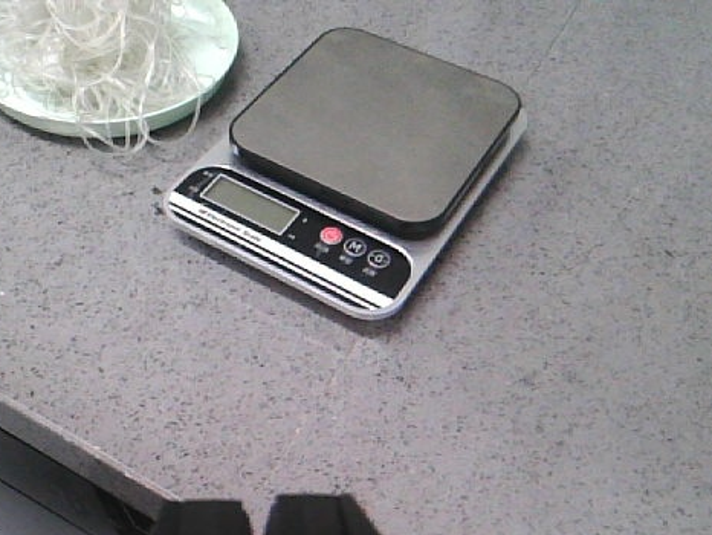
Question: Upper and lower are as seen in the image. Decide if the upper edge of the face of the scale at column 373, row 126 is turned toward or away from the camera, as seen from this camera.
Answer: away

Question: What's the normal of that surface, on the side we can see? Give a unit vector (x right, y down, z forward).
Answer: [0.14, -0.65, -0.75]

